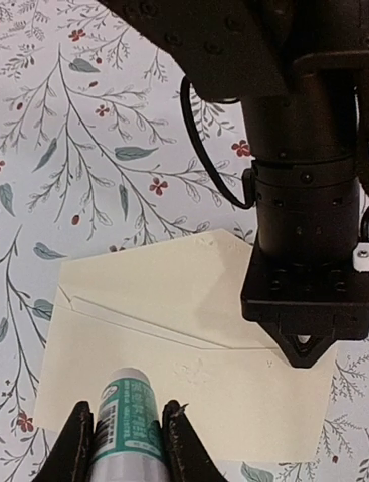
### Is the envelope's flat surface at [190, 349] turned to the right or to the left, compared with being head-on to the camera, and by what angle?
Right by 7 degrees.

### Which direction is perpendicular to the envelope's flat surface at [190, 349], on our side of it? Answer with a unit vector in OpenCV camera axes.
(0.09, -0.24, -0.97)

